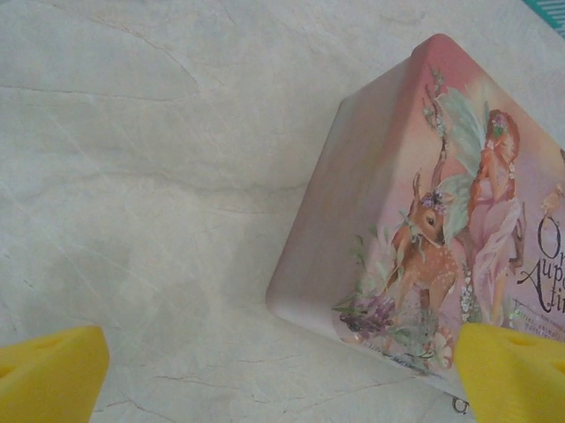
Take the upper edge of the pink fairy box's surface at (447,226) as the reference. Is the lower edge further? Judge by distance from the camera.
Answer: no
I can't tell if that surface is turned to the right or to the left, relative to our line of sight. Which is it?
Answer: right
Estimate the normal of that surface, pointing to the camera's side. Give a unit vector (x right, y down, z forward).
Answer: (0.48, -0.12, -0.87)
